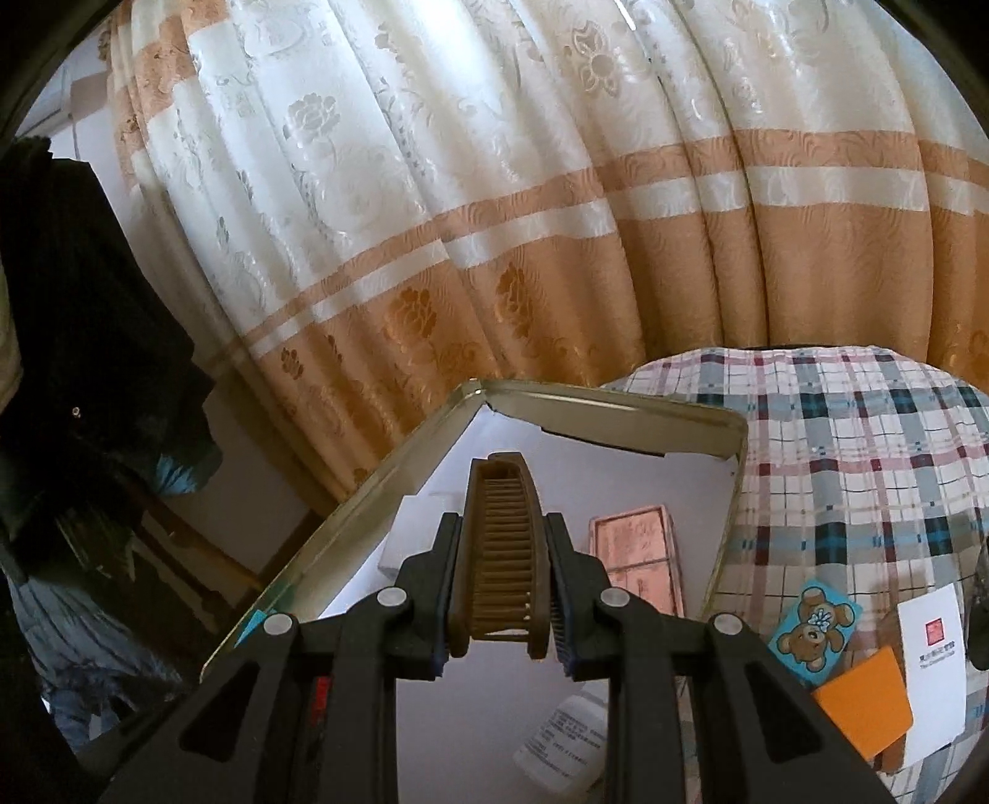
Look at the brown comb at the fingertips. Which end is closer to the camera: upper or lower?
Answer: The lower end.
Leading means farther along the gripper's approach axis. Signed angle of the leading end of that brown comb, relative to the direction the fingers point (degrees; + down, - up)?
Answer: -16
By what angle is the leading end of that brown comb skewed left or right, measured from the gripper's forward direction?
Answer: 1° right.
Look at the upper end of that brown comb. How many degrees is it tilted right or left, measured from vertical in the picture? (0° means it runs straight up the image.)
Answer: 1° right.
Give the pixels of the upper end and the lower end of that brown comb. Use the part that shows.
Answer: <502, 452> and <499, 658>
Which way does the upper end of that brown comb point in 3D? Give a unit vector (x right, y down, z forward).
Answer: x=0.02, y=-0.45, z=0.89
